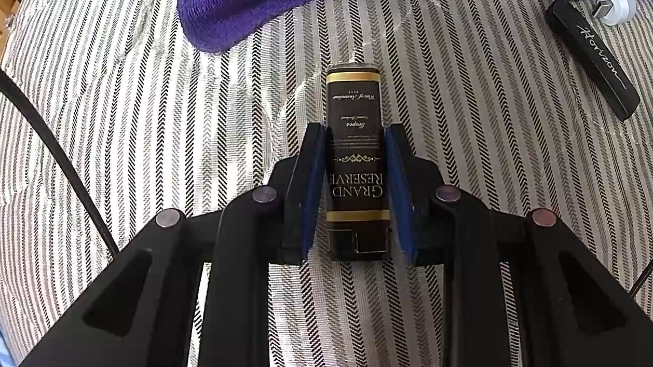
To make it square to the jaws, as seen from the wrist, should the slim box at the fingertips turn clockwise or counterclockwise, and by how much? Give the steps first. Ends: upper [351, 64]; lower [360, 260]
Axis, lower to upper (right, down, forward): (-0.02, -1.00, 0.05)
Fingers: (0.07, -0.63, 0.78)
Result: Turn it clockwise by 3 deg.
